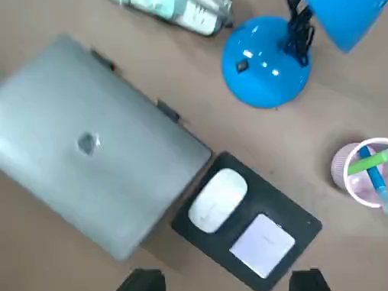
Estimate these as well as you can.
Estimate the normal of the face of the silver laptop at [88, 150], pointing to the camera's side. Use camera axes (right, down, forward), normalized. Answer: (-0.03, -0.27, -0.96)
